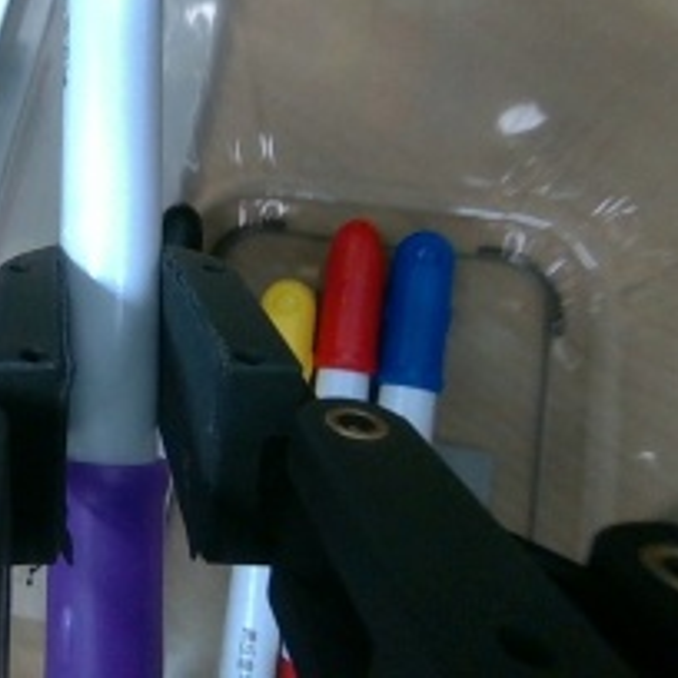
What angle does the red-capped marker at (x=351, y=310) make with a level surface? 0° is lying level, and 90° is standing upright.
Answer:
3°
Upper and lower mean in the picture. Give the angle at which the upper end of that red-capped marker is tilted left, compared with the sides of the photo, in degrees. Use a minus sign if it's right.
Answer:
-5
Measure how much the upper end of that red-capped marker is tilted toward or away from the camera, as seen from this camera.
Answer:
16° away from the camera
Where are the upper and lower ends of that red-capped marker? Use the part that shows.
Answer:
(x=358, y=220) and (x=343, y=400)
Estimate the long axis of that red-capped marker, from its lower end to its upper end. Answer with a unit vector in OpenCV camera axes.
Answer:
(0.09, -0.97, 0.23)
